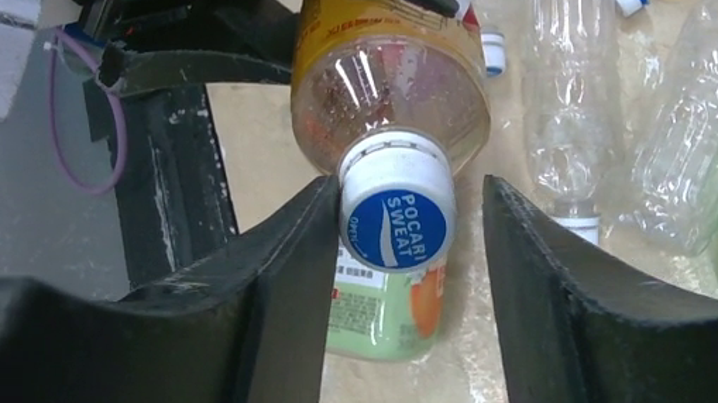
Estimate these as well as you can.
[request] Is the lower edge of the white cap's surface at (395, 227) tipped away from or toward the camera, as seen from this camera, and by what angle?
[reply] 31 degrees away
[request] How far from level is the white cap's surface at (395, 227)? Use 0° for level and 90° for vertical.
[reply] 38 degrees
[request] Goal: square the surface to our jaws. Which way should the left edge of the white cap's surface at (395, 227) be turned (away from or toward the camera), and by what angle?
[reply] Turn it 3 degrees away from the camera
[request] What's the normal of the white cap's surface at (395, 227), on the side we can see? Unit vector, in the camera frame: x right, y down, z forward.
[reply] x=-0.05, y=0.48, z=-0.88
